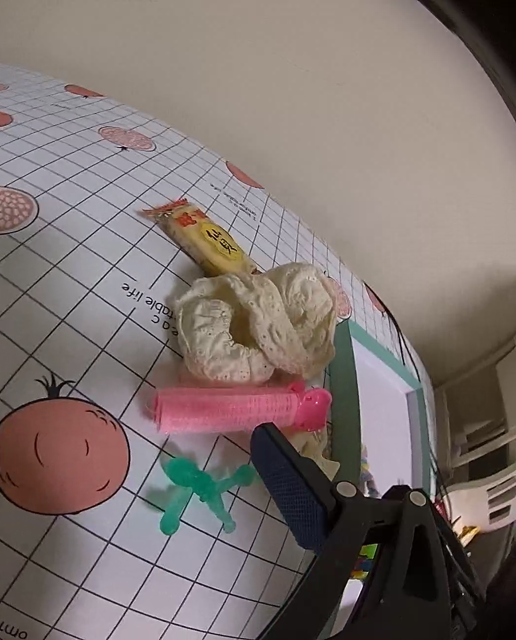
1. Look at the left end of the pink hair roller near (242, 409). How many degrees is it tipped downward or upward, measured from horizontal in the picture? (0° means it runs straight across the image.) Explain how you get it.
Ends: left (151, 407); right (331, 407)
Result: 0°
